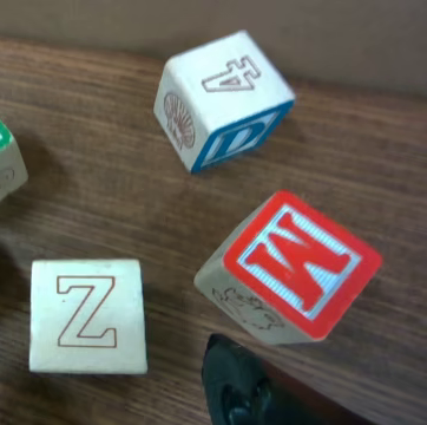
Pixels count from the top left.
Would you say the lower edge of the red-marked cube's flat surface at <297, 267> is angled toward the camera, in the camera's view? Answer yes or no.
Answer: yes
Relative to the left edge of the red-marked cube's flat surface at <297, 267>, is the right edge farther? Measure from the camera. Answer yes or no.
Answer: yes
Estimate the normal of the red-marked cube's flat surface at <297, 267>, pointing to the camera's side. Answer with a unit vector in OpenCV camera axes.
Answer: x=0.29, y=-0.35, z=-0.89
